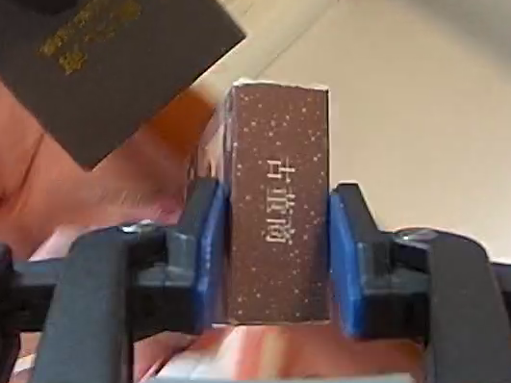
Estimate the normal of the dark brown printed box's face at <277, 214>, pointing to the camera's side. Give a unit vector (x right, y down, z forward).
[0.14, -0.10, -0.99]

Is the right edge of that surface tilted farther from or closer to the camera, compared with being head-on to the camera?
Farther.

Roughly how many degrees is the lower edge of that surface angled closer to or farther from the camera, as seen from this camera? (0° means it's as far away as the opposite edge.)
Closer by 4 deg.

